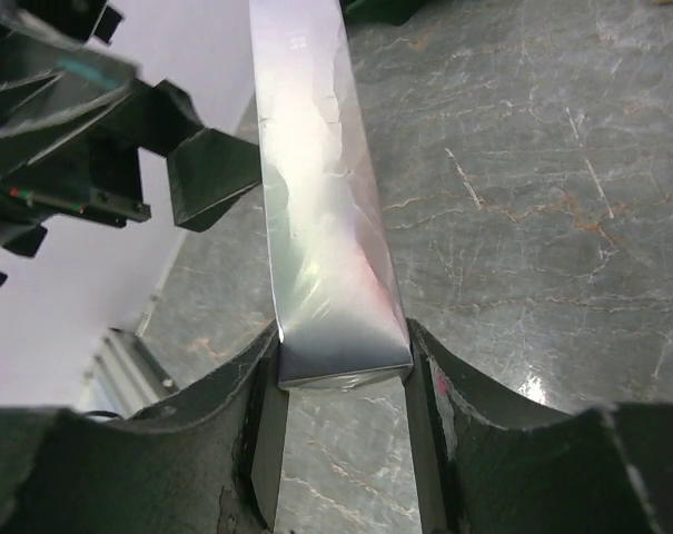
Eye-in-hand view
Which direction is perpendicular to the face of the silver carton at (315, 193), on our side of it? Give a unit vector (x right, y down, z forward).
(-0.12, -0.39, -0.91)
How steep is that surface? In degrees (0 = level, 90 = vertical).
32 deg.
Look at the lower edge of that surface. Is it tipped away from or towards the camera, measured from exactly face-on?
Towards.
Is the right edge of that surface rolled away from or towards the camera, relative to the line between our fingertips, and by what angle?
5 deg towards.
